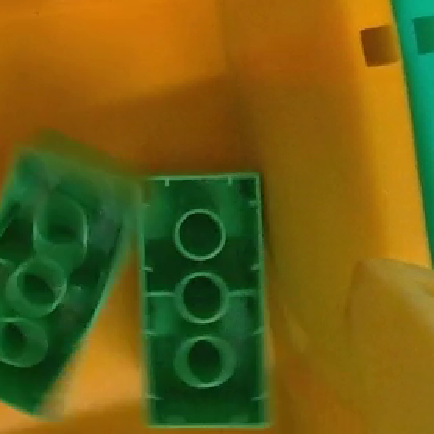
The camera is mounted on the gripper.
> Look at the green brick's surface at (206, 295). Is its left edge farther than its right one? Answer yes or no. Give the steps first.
Normal (right, down, forward): (0.22, 0.18, -0.96)
Result: No
